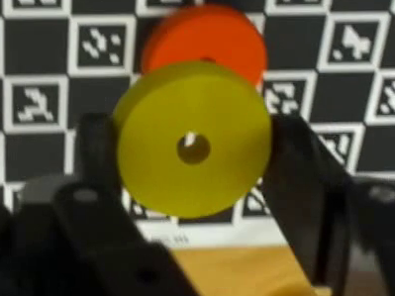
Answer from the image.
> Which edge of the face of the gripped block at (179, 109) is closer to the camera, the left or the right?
Left
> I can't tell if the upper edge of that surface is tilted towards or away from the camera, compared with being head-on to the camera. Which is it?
Towards
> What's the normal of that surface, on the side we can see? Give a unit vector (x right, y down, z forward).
[0.27, 0.41, -0.87]
